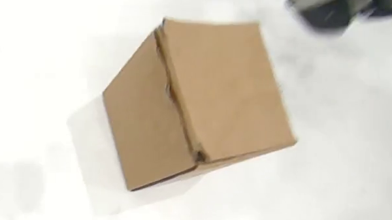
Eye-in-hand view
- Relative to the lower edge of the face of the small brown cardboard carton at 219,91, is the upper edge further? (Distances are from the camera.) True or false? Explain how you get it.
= Normal (right, down, forward): x=0.60, y=-0.40, z=-0.69
Result: true
